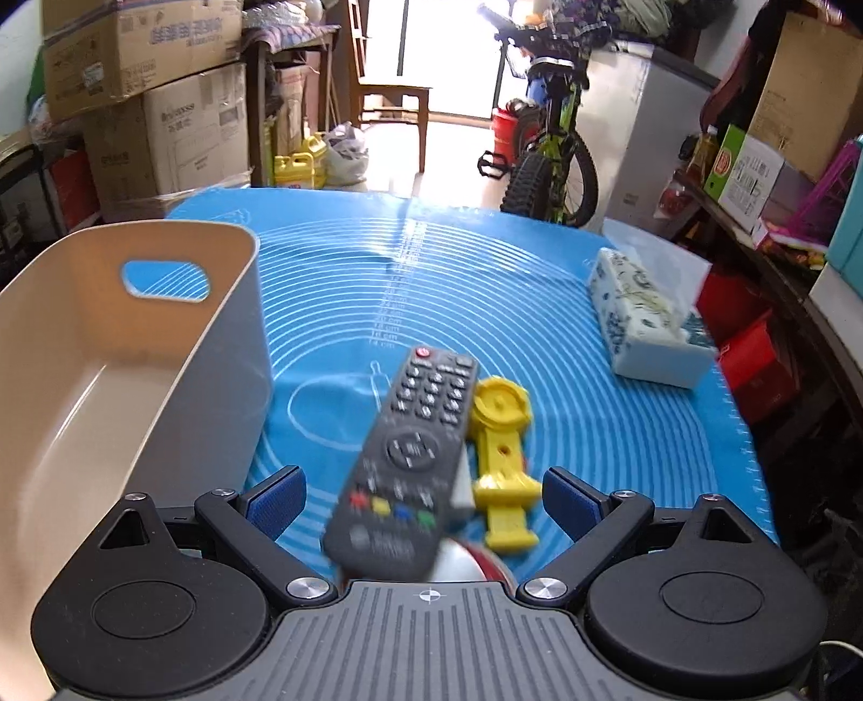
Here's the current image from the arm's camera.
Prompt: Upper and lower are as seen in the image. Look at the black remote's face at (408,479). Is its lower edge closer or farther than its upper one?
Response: closer

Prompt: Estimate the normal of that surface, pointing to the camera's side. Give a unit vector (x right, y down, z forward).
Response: (0.15, -0.81, -0.57)

